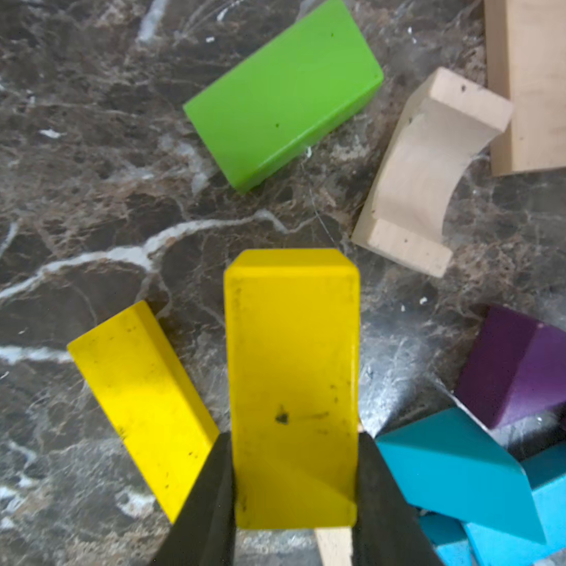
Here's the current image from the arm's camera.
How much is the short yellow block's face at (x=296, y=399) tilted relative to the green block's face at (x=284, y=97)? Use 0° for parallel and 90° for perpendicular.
3°
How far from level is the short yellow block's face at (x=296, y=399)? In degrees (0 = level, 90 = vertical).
3°
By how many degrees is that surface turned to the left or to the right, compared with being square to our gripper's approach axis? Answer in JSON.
{"direction": "right", "degrees": 2}
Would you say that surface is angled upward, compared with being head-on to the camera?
No
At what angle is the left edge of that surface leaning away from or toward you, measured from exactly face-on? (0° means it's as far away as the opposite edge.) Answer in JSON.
{"direction": "toward", "degrees": 3}
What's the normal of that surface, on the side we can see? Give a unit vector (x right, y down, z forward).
(0.01, 0.21, -0.98)
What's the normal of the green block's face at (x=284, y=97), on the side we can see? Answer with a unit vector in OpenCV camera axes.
(0.01, 0.16, -0.99)
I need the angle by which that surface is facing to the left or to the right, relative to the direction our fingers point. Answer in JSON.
{"direction": "right", "degrees": 2}
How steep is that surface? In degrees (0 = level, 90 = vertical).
0°
